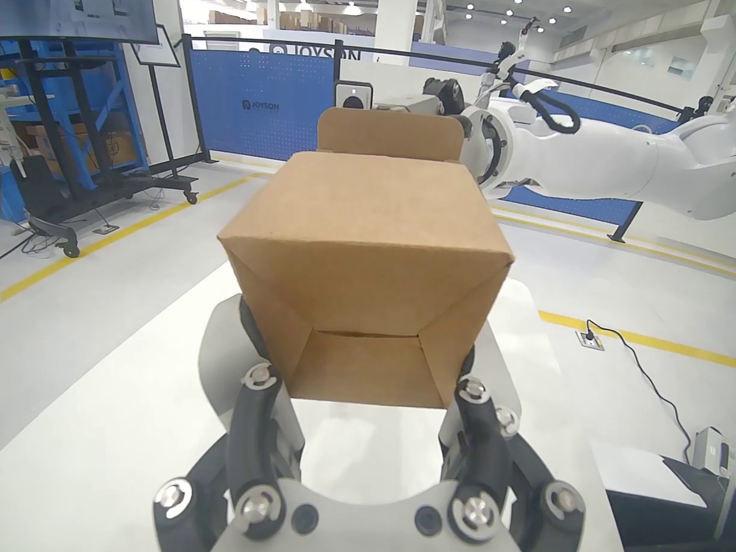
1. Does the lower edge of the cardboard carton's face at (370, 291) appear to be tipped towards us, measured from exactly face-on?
No.
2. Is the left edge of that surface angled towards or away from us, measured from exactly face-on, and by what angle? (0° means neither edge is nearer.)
Away from us by 4°.
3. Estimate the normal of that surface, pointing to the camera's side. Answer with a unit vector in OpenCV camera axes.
[-0.07, 0.56, -0.82]
